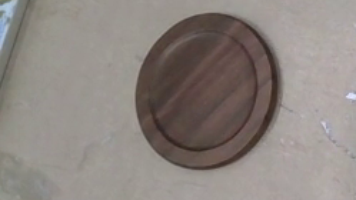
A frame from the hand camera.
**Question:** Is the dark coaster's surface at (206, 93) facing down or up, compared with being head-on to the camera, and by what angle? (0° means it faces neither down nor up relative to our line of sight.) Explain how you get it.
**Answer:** Normal (right, down, forward): x=-0.52, y=-0.17, z=-0.84
Result: 12° up

